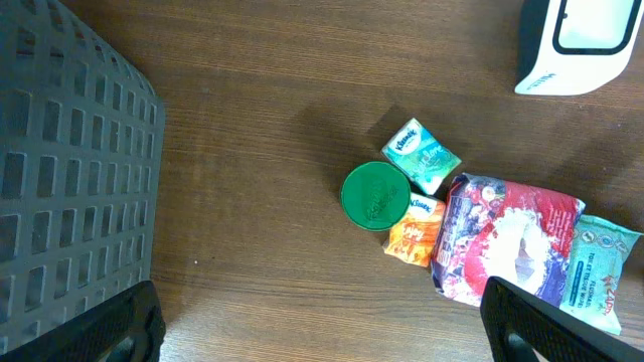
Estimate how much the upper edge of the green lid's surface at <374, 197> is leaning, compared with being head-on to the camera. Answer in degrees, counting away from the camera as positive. -4
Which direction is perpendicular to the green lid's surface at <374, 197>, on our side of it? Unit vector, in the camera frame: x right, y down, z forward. (0.00, 0.01, -1.00)
